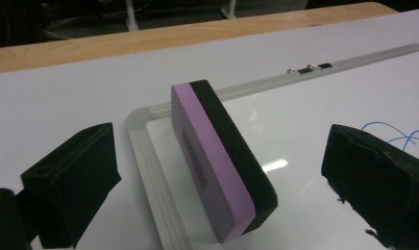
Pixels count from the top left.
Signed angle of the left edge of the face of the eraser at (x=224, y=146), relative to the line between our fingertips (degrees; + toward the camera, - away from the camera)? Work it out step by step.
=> Normal (right, down, forward): x=0.07, y=-0.63, z=-0.77
Line between the fingertips: x=1.00, y=0.00, z=0.05
Result: 2
